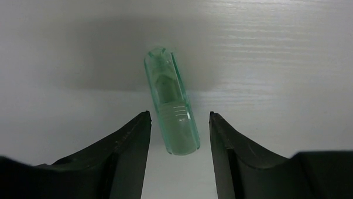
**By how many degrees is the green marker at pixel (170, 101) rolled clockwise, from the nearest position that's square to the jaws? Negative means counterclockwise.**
-14

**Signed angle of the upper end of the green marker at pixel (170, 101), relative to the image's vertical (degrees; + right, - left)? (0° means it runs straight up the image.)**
-16

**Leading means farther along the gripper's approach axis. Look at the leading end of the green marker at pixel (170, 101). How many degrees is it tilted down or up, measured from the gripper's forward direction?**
62 degrees up

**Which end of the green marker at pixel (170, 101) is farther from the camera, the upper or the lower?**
The lower end

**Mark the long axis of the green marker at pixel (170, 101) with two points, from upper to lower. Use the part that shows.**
(155, 48) and (185, 155)

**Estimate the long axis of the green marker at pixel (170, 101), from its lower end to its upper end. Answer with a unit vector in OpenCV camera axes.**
[-0.24, -0.89, -0.39]

